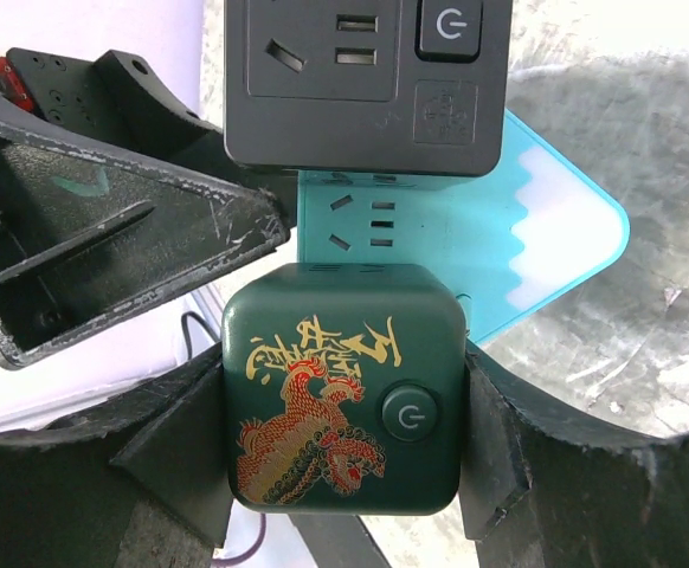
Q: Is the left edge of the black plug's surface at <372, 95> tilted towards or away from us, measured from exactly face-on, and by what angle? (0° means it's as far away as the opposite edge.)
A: 0°
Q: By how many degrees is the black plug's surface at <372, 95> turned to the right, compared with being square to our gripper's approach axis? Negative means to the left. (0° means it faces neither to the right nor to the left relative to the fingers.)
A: 0
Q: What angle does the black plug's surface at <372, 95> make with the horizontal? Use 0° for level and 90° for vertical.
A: 52°
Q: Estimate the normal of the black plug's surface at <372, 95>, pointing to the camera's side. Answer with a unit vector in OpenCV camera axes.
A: [-0.05, 0.20, -0.98]
